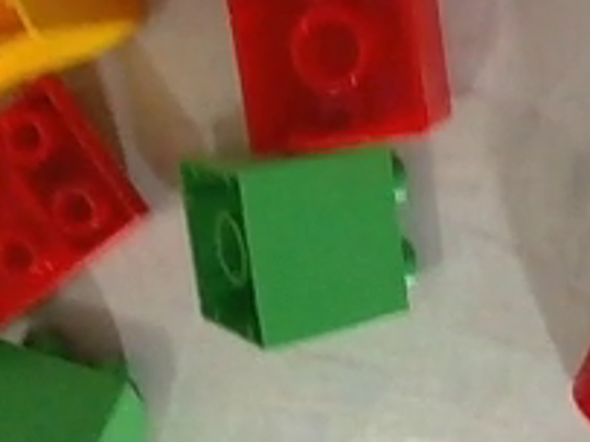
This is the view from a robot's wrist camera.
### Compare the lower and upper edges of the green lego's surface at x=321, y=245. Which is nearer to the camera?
The upper edge.

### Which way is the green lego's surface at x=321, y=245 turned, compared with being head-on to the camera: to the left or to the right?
To the right.

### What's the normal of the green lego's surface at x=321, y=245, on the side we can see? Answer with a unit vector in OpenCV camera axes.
[0.39, 0.17, -0.91]

